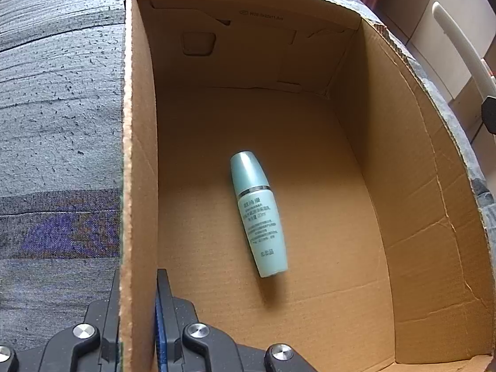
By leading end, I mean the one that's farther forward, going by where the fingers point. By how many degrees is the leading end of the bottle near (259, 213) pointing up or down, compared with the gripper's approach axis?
55° up.
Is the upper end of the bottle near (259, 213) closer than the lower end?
No.
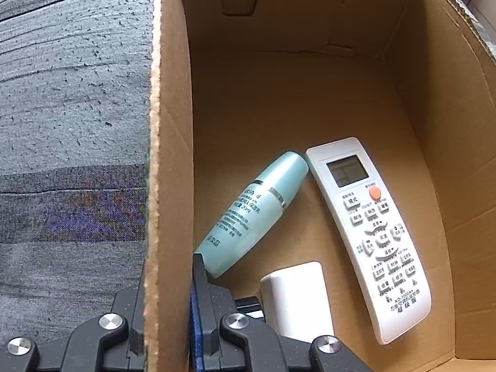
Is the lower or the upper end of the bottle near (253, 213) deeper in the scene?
The upper end.
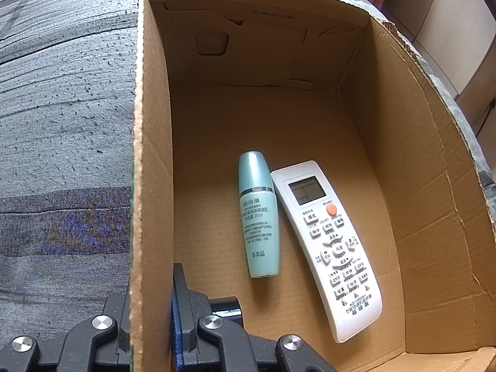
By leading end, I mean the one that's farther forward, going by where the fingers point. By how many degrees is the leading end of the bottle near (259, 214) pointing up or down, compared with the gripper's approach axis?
55° up.
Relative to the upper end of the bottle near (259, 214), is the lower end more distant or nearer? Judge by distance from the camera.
Nearer.
